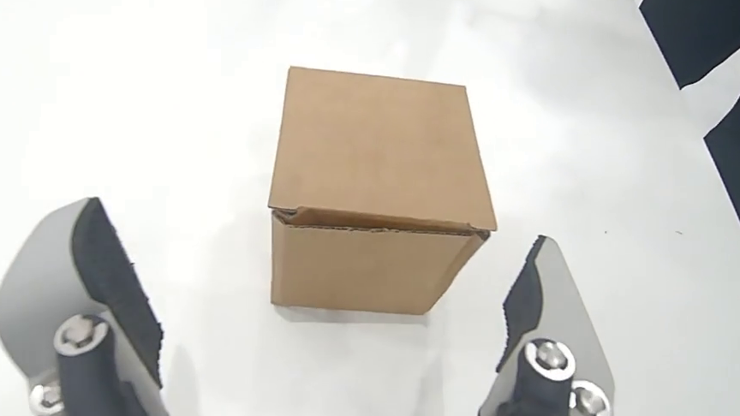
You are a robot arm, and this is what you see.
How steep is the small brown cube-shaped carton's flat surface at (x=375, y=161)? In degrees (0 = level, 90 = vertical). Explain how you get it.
Normal (right, down, forward): [0.18, -0.56, -0.81]
Up: [0.18, -0.54, -0.82]
Result: 1°.

